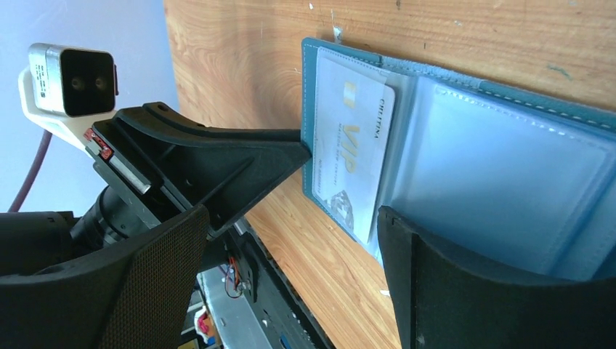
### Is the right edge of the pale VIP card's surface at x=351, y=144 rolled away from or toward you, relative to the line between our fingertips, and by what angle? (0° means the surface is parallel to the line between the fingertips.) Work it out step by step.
Normal (right, down, forward): [-0.87, 0.23, -0.44]
Line between the fingertips: [1.00, 0.00, 0.01]
Result: 61 degrees toward

